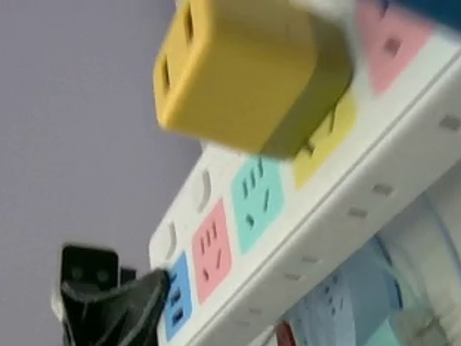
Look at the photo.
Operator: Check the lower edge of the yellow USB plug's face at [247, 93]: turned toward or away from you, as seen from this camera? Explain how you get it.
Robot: Normal (right, down, forward): [0.02, 0.73, -0.68]
Result: Away
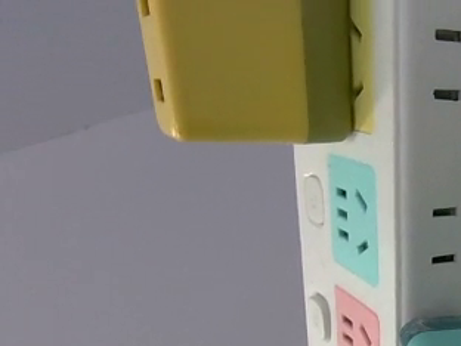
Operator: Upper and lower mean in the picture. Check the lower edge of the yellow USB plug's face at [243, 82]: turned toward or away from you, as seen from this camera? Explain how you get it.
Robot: Normal (right, down, forward): [0.14, 0.30, -0.94]
Result: Away
